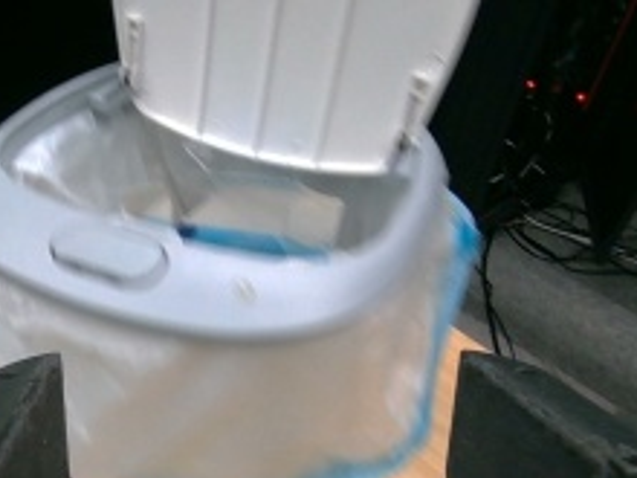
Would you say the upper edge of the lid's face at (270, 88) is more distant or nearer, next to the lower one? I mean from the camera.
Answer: nearer
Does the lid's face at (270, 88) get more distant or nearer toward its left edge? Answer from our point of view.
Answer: more distant
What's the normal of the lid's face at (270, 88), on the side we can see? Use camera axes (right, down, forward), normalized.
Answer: x=-0.25, y=0.37, z=-0.89
